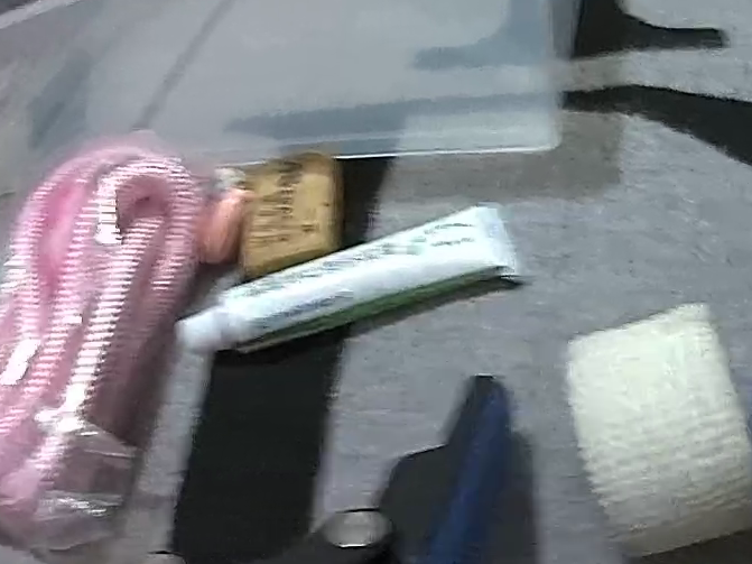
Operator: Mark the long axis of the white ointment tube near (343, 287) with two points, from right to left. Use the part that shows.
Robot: (508, 232) and (179, 342)
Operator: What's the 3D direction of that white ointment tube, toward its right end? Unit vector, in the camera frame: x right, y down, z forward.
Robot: x=0.95, y=-0.31, z=-0.07
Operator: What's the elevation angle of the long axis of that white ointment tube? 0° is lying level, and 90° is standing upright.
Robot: 4°
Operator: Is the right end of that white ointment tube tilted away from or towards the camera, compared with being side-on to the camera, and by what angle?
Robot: 7° towards the camera
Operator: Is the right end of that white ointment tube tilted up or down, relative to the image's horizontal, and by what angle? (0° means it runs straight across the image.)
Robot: 18° up
